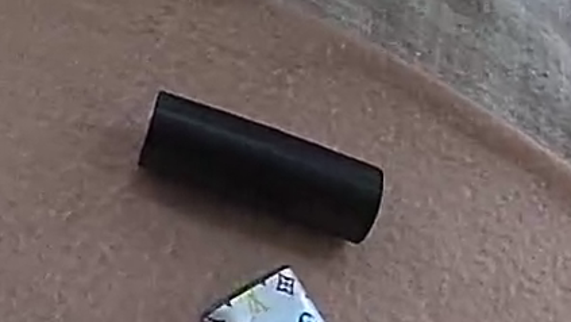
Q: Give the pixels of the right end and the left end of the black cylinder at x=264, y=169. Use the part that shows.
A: x=379, y=211 and x=147, y=129
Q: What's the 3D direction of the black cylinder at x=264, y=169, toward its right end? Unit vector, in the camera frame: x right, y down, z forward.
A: x=0.93, y=0.31, z=0.18
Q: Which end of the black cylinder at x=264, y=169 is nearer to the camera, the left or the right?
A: Left
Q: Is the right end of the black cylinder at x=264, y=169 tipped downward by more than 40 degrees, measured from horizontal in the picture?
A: No
